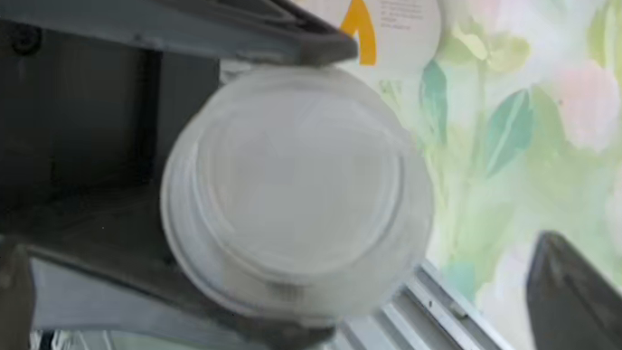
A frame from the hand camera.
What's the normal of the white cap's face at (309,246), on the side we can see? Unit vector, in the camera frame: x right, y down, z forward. (-0.03, 0.24, -0.97)
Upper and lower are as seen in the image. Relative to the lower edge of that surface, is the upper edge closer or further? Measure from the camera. closer
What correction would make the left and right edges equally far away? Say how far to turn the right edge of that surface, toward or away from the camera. turn it away from the camera by 2°
